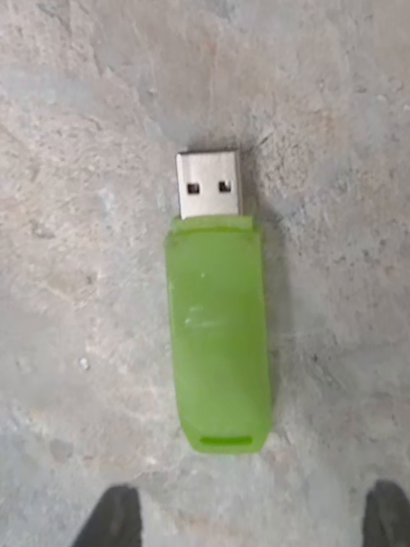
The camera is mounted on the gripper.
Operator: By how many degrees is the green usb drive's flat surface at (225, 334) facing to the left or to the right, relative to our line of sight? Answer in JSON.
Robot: {"direction": "left", "degrees": 6}
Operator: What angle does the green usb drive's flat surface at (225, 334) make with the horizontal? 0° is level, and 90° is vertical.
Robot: 3 degrees
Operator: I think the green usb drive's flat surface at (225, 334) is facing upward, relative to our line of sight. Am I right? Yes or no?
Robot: no
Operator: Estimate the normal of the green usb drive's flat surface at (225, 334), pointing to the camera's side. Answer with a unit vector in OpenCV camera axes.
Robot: [-0.13, 0.27, -0.95]
